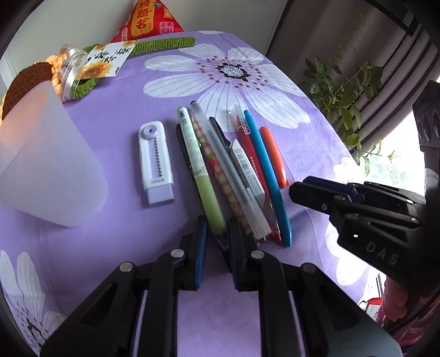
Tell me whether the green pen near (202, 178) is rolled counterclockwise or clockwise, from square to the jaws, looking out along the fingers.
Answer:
CCW.
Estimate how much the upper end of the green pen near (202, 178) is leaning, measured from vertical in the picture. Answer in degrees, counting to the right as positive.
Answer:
-18
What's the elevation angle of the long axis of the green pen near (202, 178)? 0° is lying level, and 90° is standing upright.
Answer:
1°.
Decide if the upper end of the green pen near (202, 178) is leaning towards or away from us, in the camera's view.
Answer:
Away.
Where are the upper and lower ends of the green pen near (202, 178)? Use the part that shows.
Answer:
(180, 106) and (226, 249)
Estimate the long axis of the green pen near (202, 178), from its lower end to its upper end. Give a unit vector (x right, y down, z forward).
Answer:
x=-0.32, y=-0.89, z=0.32
